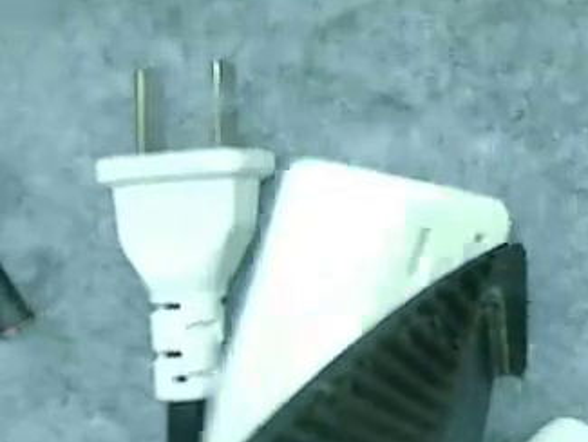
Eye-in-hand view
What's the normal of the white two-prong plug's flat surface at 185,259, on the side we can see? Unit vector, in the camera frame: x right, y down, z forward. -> [-0.37, 0.07, -0.92]
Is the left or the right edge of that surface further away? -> Left
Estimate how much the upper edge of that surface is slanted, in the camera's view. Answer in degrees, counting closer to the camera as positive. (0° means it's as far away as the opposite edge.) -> 7
